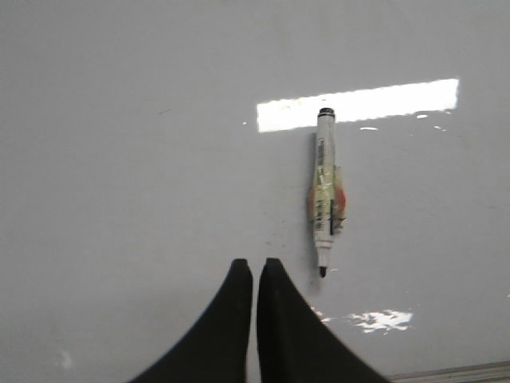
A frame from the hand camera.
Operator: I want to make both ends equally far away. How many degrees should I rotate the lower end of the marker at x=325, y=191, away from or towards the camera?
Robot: turn it away from the camera by 13°
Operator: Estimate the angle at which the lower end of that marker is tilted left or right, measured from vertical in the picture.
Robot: left by 1°
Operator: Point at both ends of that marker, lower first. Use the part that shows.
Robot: x=324, y=277 and x=326, y=108
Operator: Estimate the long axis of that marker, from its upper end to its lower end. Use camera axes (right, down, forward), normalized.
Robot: [-0.06, 0.98, -0.20]
